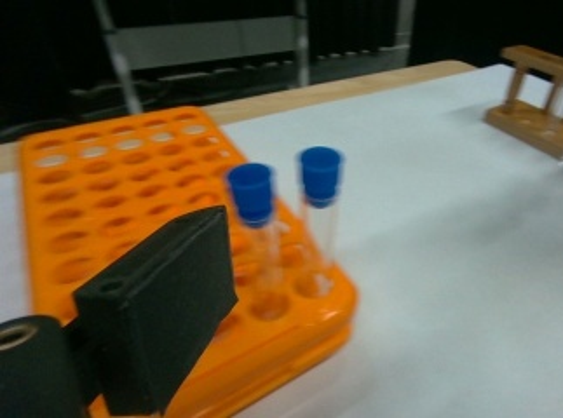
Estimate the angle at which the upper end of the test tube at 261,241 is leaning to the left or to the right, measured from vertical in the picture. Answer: 9 deg to the left
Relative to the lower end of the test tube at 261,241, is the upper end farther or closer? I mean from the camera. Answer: Closer
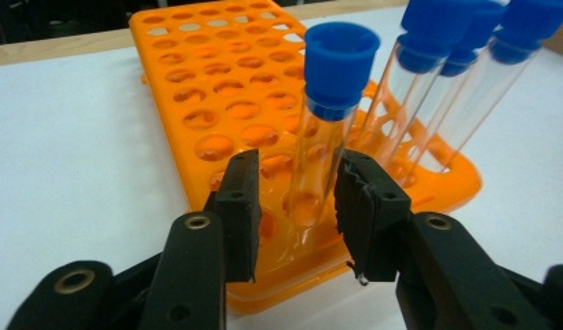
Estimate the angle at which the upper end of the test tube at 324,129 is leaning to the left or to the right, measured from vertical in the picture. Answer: 12 deg to the right
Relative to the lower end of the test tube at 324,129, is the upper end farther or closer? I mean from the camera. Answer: Closer
